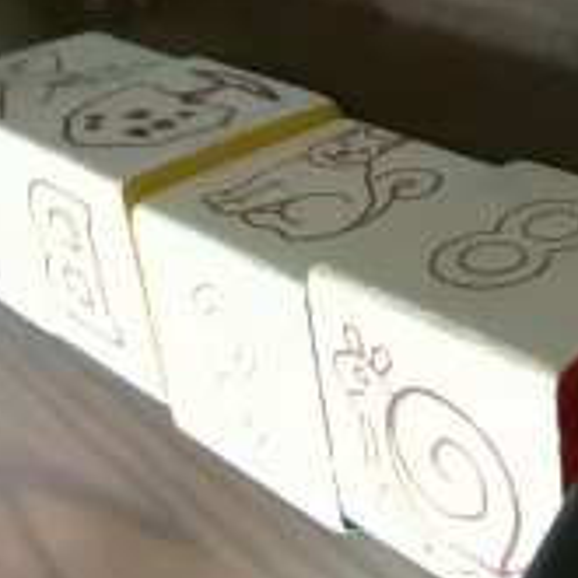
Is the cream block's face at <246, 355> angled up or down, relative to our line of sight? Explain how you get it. Normal (right, down, forward): x=-0.78, y=0.39, z=-0.49
Result: down
